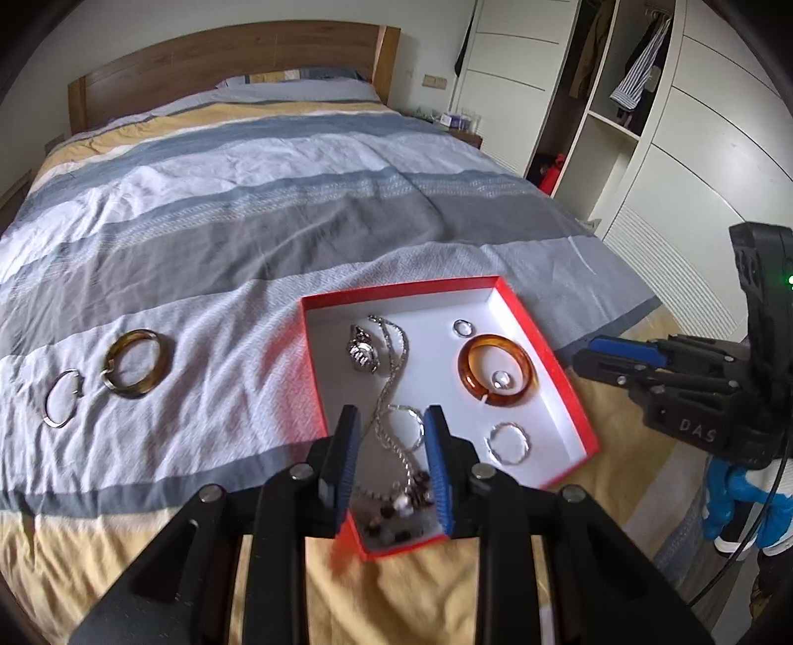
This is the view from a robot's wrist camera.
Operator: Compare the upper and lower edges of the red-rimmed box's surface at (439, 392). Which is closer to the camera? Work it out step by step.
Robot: Normal (right, down, forward): x=0.17, y=-0.63, z=-0.76
Result: the lower edge
